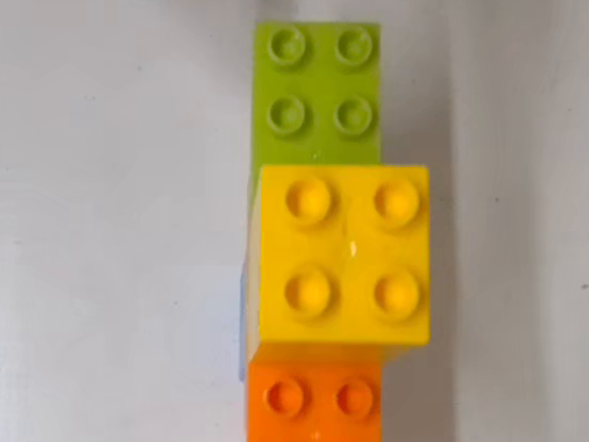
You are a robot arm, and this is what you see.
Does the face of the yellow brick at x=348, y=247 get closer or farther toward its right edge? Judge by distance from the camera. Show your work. Normal (right, down, forward): (0.18, -0.21, -0.96)
Result: farther
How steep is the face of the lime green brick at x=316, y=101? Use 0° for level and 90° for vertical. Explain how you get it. Normal (right, down, forward): (0.20, -0.25, -0.95)
Up: (0.15, -0.27, -0.95)
Result: 3 degrees
